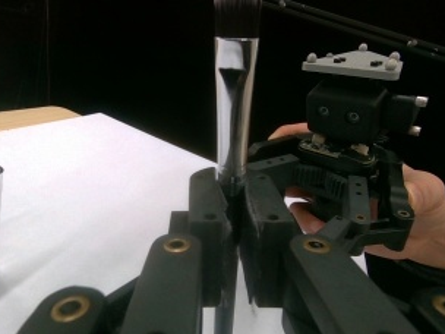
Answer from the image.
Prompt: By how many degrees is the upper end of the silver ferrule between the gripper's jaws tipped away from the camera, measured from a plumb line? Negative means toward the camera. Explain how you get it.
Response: Ends: upper <235, 38>; lower <232, 194>
Axis, lower to upper (right, down, forward): x=0.00, y=-0.85, z=-0.53
Up: x=0.32, y=-0.88, z=-0.34
Result: -13

